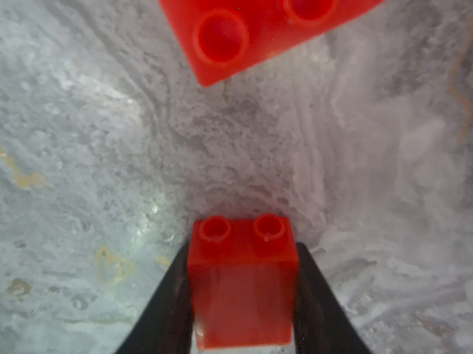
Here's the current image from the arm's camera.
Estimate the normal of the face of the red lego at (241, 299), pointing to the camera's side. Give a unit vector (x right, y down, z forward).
[0.02, 0.54, -0.84]
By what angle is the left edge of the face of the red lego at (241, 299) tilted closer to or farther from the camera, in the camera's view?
3° closer
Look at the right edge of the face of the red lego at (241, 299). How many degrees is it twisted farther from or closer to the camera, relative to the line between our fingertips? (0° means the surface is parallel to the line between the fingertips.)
2° farther
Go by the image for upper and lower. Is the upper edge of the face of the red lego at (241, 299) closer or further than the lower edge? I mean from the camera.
closer
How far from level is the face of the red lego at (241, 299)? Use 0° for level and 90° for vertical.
5°
